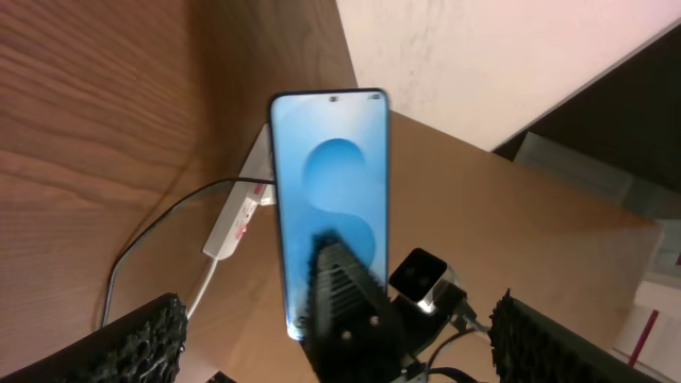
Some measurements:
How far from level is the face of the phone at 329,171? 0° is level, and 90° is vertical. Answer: 53°
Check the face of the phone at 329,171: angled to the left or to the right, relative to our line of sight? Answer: right
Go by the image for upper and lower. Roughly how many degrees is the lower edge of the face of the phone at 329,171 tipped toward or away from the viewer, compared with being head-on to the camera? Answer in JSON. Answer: {"direction": "away", "degrees": 10}
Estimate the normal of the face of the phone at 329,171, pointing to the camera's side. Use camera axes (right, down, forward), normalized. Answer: (0.42, 0.21, -0.88)
